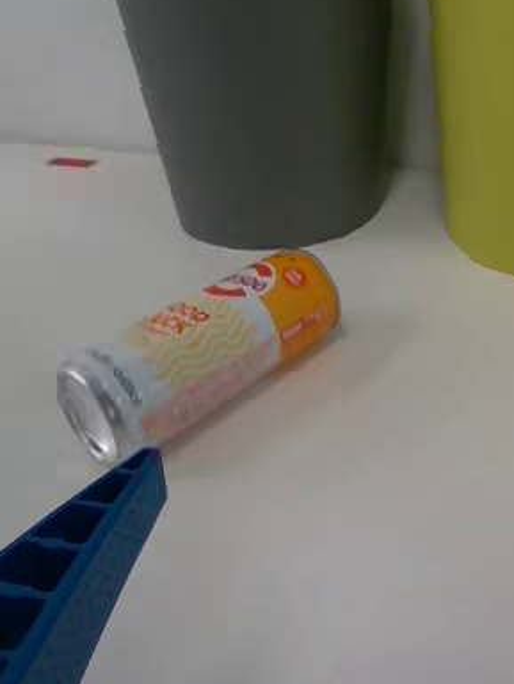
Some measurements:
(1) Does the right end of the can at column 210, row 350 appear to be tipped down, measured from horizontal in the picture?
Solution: No.
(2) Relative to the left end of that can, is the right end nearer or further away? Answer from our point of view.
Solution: Further away.
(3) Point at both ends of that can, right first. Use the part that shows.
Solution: column 328, row 273 and column 77, row 436
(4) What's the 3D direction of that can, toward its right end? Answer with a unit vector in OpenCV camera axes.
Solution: [0.71, -0.49, 0.51]
